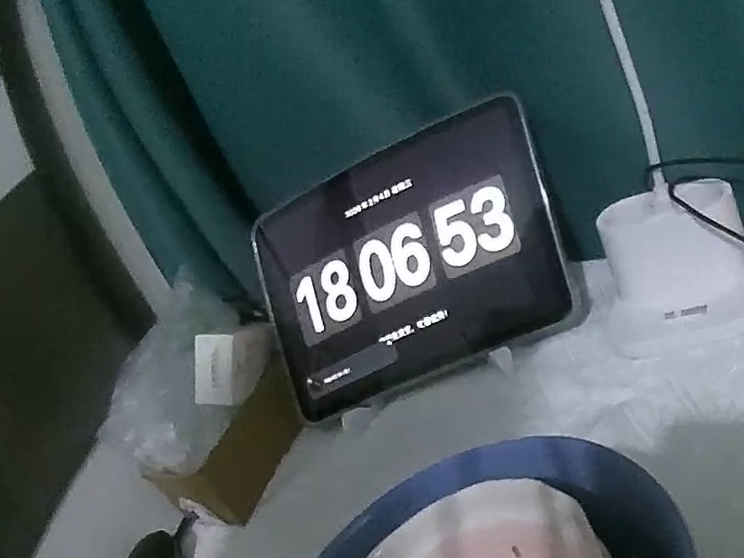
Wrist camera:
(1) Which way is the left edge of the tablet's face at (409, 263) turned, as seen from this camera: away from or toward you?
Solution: Away.
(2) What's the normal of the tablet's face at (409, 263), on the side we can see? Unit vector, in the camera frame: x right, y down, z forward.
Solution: x=-0.48, y=-0.01, z=-0.87
